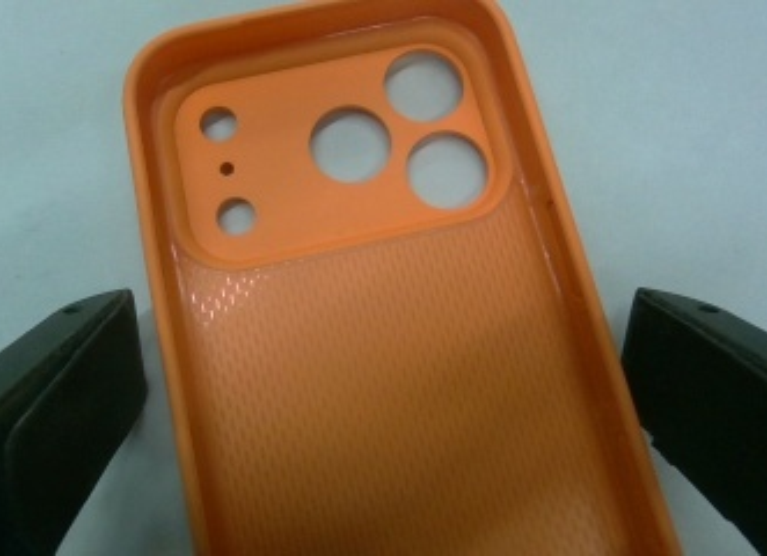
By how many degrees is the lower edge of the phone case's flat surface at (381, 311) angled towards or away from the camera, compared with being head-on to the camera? Towards by 6 deg
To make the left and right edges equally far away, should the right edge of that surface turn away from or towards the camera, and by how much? Turn it towards the camera by 6 deg
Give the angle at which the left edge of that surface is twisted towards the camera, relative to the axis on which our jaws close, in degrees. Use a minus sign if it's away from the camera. 0
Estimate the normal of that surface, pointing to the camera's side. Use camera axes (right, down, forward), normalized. x=0.11, y=-0.16, z=-0.98
